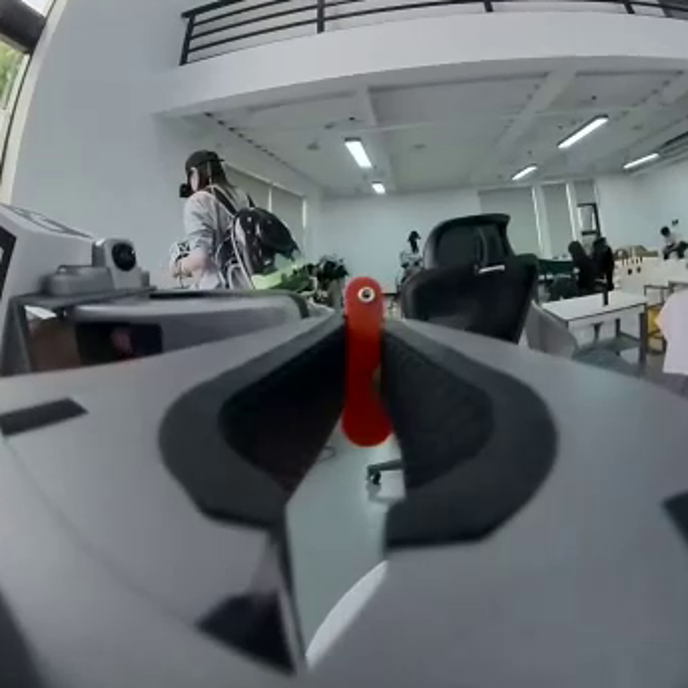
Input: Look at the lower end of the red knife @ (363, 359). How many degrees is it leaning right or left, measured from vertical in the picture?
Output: 0°
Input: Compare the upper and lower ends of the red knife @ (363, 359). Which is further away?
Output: the lower end
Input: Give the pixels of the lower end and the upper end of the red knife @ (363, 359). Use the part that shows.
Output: (363, 447) and (362, 278)
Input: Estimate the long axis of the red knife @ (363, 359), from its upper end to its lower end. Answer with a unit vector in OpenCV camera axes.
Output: x=0.01, y=0.94, z=0.33
